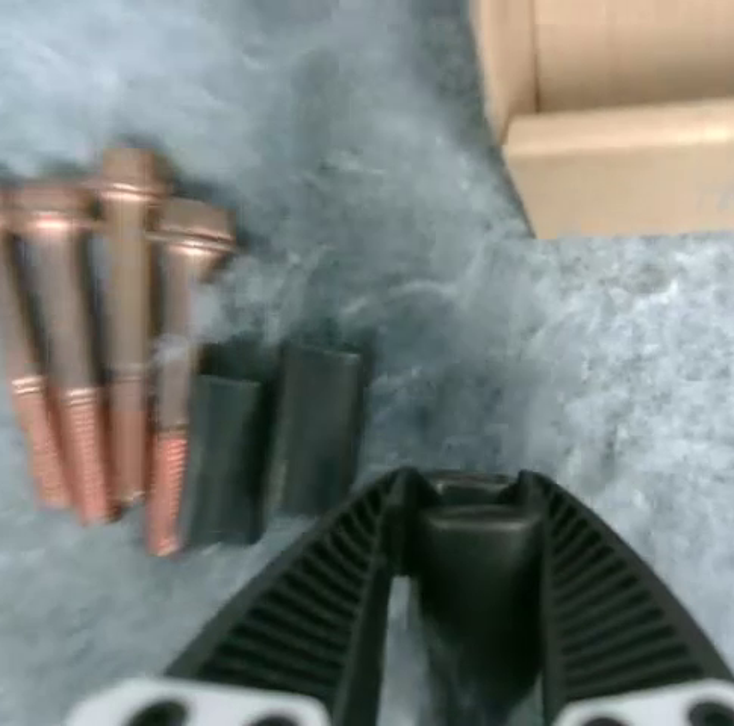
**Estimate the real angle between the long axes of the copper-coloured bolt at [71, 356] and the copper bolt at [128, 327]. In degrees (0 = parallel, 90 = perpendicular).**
9°

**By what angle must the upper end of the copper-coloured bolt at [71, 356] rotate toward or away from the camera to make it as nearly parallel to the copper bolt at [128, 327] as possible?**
Turn it toward the camera by 6°

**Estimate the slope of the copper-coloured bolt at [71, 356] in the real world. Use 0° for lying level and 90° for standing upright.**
7°

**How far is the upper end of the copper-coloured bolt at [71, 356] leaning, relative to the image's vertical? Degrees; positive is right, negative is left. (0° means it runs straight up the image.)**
-8

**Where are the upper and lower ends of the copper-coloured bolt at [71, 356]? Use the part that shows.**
[48, 183] and [95, 523]

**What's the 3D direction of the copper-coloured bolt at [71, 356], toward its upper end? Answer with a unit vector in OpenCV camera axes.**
(-0.11, -0.99, -0.04)

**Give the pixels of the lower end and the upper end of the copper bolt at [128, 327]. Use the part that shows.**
[129, 503] and [128, 148]

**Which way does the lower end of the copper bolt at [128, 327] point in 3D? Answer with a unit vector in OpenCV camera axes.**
(-0.03, 1.00, 0.09)

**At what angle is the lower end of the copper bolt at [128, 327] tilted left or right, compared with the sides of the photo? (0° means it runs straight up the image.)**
0°

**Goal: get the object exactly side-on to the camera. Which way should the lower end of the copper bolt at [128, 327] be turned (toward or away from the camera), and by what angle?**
Turn it toward the camera by 3°

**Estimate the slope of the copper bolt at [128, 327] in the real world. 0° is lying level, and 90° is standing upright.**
7°

